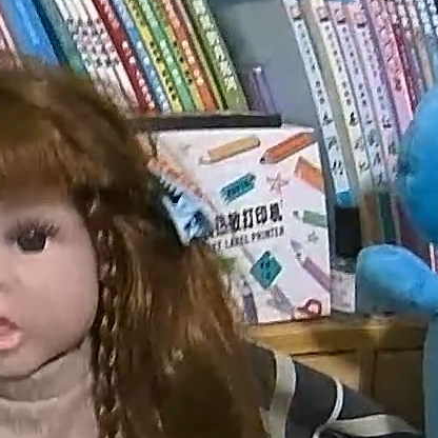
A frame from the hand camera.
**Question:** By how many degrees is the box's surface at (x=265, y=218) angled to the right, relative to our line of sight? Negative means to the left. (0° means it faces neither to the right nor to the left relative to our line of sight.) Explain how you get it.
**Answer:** Normal (right, down, forward): (0.49, 0.07, -0.87)
Result: 33

